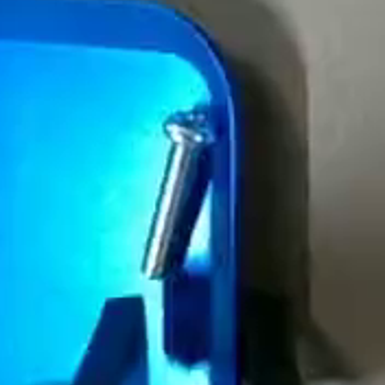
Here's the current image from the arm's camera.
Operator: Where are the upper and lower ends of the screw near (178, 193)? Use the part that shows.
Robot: (198, 109) and (157, 280)
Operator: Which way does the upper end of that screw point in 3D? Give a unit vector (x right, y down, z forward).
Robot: [0.22, -0.93, -0.30]
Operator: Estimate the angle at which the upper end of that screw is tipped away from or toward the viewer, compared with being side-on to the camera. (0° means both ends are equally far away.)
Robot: toward by 18 degrees
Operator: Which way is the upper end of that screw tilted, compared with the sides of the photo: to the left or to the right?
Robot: right
